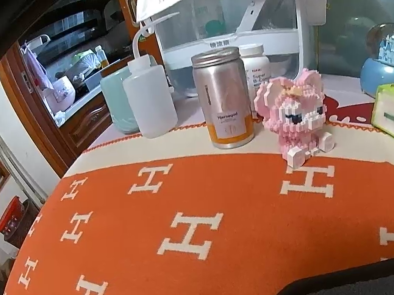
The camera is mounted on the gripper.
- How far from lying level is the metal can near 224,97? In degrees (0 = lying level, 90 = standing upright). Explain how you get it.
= Ends: lower 236,147; upper 212,49
Axis, upper to lower (right, down, forward): [0.32, 0.86, 0.40]
Up: [-0.31, -0.81, -0.49]
Result: 84°.
